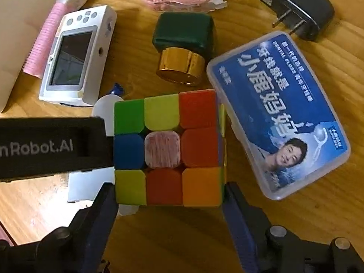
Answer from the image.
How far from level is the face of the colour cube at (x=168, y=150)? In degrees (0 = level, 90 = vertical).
1 degree

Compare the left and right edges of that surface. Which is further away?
left

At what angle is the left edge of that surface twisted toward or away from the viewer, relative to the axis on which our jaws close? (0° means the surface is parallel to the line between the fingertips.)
16 degrees away

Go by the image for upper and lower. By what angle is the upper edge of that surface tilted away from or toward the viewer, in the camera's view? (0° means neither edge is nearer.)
3 degrees away

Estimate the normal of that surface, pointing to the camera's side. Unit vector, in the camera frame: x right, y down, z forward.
(-0.23, -0.11, -0.97)

